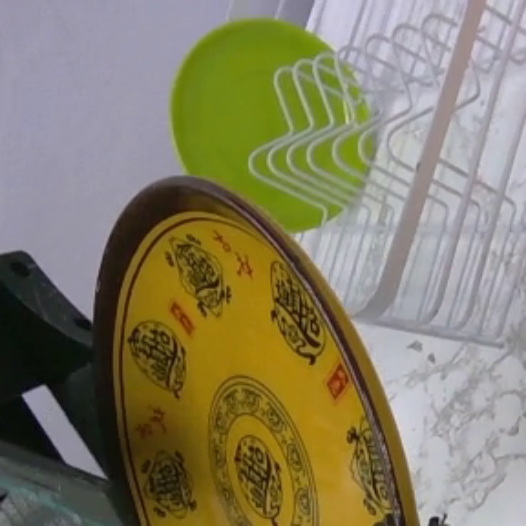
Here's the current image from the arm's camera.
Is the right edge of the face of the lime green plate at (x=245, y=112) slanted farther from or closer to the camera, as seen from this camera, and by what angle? 3° closer to the camera
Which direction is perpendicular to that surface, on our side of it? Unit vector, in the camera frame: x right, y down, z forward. [-0.04, -0.02, -1.00]
